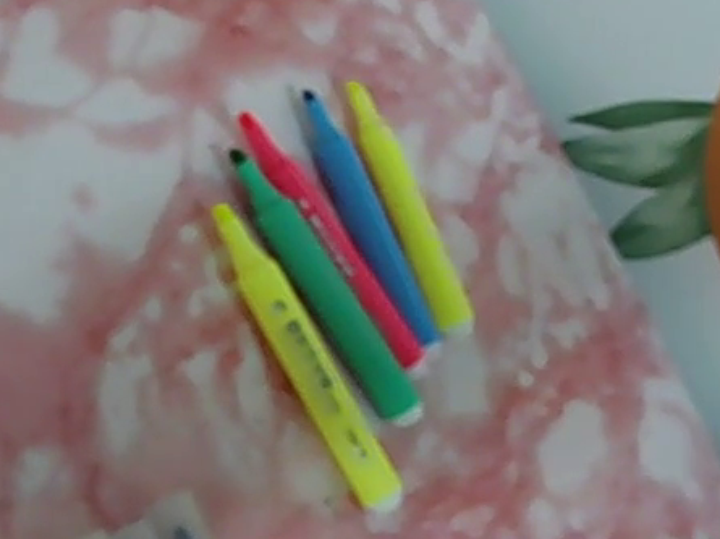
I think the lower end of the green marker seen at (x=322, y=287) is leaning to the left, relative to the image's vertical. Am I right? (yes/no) no
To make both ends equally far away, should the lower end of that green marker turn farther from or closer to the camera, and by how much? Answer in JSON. {"turn": "closer", "degrees": 7}
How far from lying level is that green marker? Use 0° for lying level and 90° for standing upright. 1°
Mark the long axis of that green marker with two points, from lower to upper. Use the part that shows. (x=410, y=423) and (x=234, y=151)
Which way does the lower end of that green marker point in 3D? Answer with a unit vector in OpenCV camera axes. [0.53, 0.84, 0.13]
